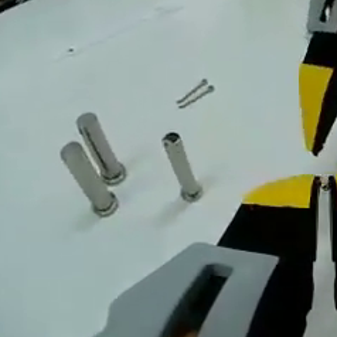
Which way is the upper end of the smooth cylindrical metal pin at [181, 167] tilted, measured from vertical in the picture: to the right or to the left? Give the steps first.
Ends: upper [168, 133]; lower [195, 200]
Result: To the left.
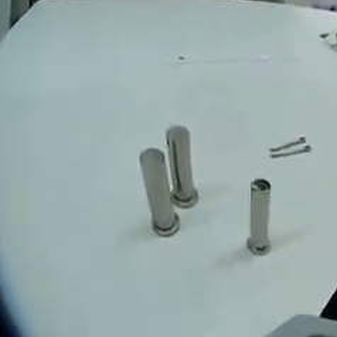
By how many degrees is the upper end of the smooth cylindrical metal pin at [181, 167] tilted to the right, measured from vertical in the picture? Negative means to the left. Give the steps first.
Ends: upper [178, 126]; lower [187, 207]
Result: -6
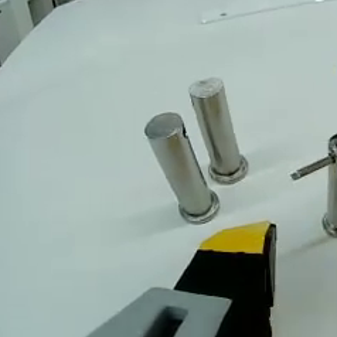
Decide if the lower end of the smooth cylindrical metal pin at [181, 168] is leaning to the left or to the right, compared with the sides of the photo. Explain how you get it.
Ends: lower [207, 220]; upper [158, 114]
Result: To the right.
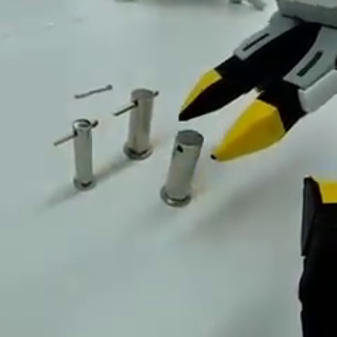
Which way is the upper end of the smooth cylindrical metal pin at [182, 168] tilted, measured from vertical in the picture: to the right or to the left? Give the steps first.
Ends: upper [191, 130]; lower [172, 206]
Result: To the right.
